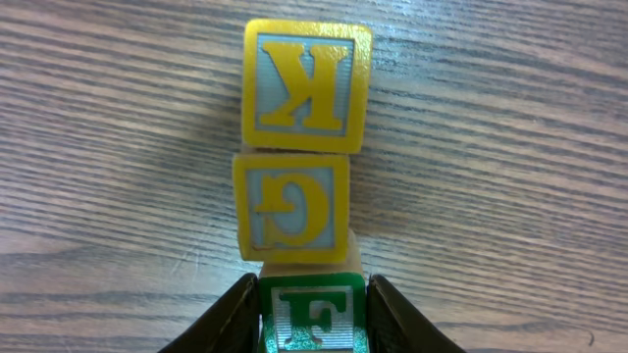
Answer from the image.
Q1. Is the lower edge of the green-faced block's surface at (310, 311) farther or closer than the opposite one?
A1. Farther.

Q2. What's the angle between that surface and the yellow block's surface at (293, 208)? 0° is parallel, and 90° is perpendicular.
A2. 4 degrees.

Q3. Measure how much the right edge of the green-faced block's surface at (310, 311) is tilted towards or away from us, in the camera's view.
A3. Towards by 3 degrees.

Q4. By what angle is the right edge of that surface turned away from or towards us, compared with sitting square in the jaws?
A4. Towards by 2 degrees.

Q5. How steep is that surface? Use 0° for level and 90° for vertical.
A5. 5 degrees.

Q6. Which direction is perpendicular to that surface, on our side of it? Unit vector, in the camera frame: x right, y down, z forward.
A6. [-0.03, 0.15, -0.99]

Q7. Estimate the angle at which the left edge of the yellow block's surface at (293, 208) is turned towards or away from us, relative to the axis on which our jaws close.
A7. Away by 3 degrees.

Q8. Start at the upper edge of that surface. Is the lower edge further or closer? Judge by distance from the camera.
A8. Further.

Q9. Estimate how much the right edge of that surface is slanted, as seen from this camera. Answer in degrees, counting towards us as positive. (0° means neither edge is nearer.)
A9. 7

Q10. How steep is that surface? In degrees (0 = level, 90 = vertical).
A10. 2 degrees.

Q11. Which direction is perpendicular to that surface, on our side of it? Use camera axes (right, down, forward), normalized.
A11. [-0.05, 0.21, -0.98]

